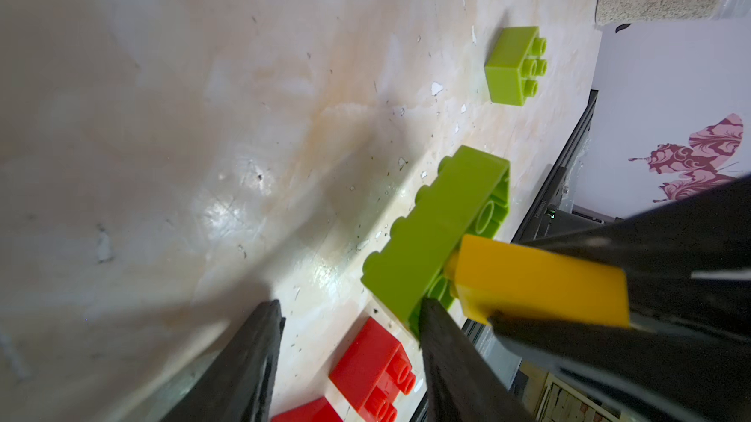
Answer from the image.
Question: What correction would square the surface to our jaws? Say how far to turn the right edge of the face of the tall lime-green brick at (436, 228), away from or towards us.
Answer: turn it 18° away from us

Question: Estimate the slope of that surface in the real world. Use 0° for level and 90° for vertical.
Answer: 83°

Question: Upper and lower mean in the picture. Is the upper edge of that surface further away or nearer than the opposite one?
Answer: further away

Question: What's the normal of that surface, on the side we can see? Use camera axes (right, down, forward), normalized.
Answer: (-0.22, -0.49, -0.84)

